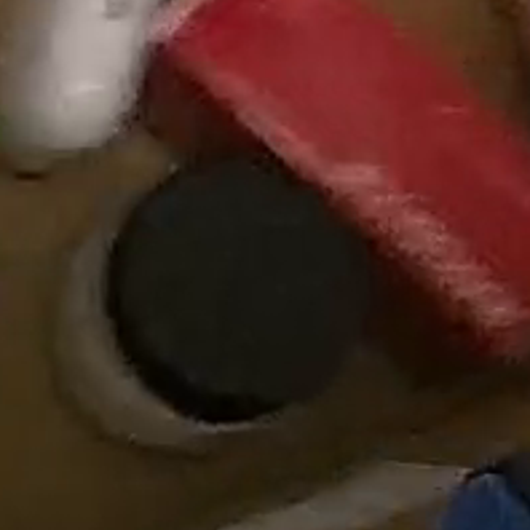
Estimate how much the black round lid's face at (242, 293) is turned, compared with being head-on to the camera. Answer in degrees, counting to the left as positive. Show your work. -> Normal (right, down, forward): x=0.37, y=-0.24, z=-0.90
Result: -21
